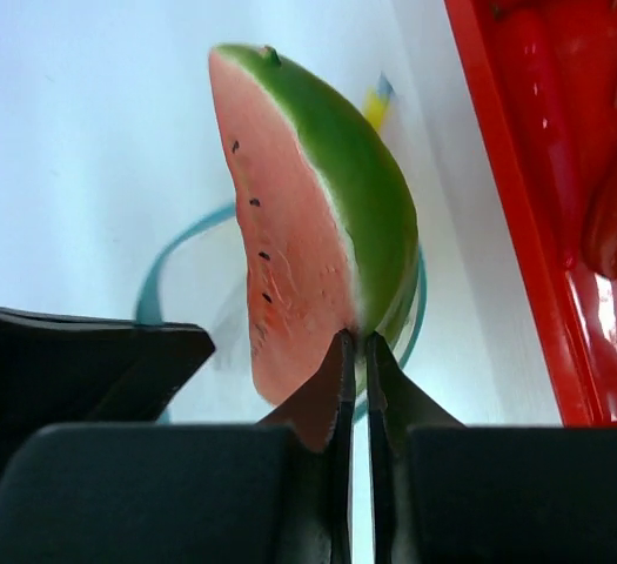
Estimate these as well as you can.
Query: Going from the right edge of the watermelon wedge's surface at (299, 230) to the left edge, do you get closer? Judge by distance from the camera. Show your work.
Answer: Normal (right, down, forward): (-0.78, 0.34, -0.53)
Result: no
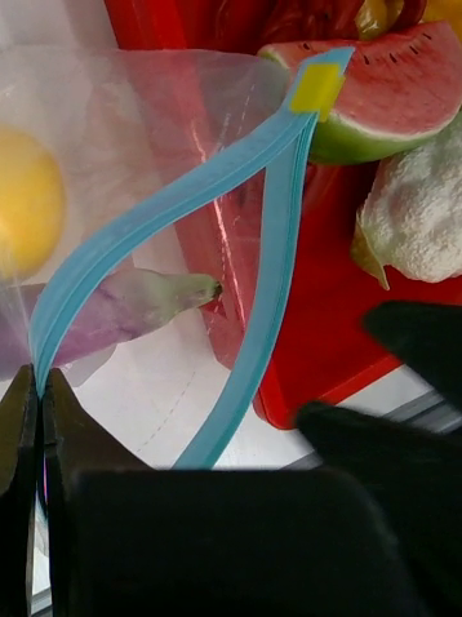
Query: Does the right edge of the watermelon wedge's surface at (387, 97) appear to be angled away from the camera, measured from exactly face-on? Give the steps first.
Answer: Normal (right, down, forward): (0.59, -0.31, -0.74)
Result: yes
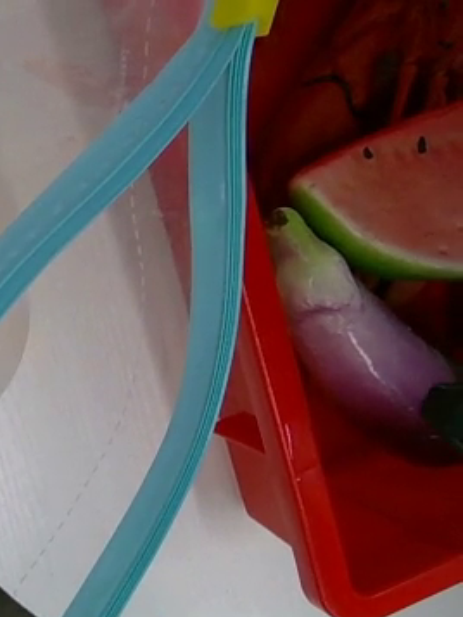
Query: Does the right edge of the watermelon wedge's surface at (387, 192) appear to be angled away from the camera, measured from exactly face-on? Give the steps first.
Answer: Normal (right, down, forward): (0.38, -0.30, -0.87)
Result: yes
